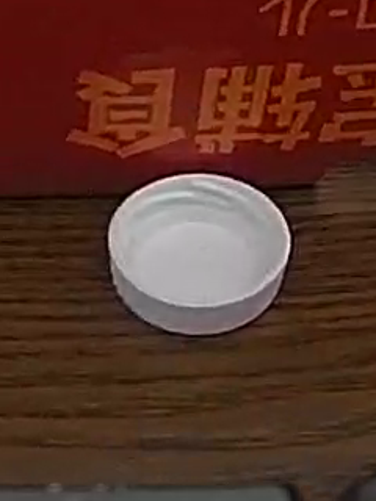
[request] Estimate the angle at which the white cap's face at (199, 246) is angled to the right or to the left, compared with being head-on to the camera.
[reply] 4° to the right.
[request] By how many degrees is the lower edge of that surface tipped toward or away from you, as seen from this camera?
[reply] 37° toward me.
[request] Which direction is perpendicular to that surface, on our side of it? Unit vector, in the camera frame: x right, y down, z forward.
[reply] [0.05, -0.60, -0.80]
